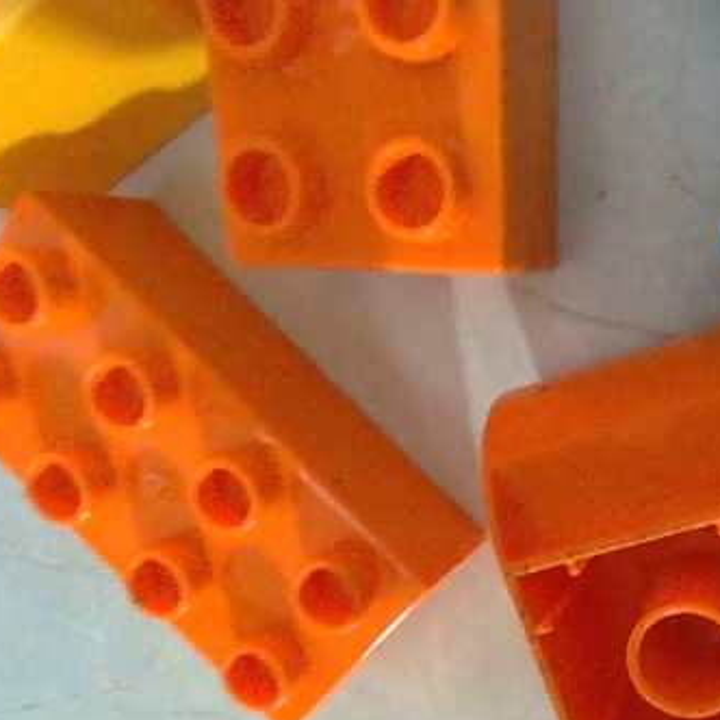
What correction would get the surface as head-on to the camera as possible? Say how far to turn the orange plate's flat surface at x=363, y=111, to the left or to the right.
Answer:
Turn it to the right by 29 degrees.
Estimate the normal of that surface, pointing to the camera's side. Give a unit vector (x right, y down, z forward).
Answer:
(-0.49, 0.15, -0.86)
